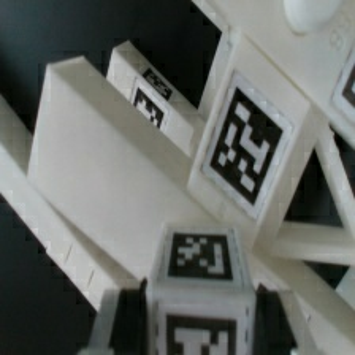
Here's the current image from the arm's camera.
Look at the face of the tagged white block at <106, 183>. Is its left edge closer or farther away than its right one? Farther away.
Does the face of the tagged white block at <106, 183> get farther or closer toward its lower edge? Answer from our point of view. Farther.
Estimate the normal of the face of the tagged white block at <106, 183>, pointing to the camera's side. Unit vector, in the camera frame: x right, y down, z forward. [-0.11, 0.32, -0.94]
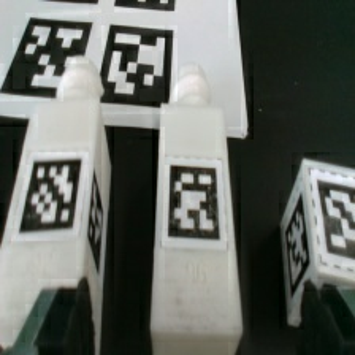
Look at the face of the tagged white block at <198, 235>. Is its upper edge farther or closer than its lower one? Farther.
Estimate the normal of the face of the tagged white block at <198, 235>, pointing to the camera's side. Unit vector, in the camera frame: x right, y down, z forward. [0.01, -0.62, -0.79]
